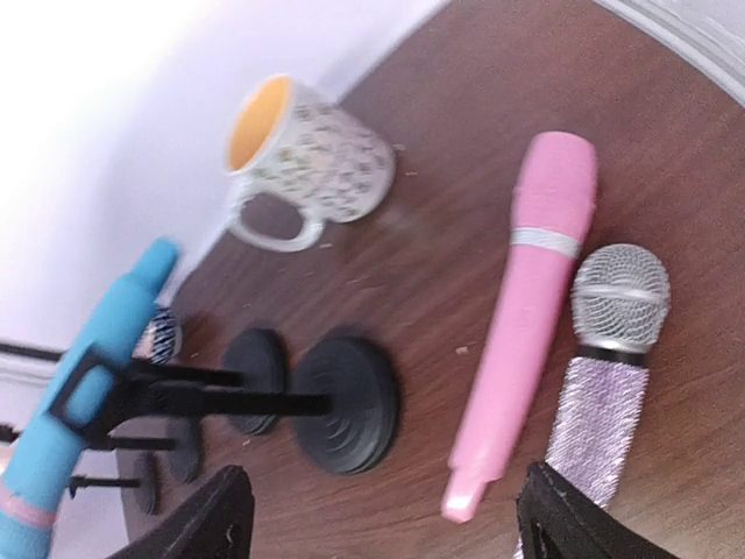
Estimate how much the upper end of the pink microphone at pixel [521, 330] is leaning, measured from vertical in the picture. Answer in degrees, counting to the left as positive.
-16

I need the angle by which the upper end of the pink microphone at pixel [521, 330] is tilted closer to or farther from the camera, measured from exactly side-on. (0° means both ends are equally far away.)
Closer by 3°

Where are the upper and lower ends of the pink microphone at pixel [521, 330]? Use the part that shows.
[565, 133] and [452, 520]

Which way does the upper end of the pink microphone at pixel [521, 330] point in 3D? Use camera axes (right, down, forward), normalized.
x=0.27, y=-0.96, z=-0.02

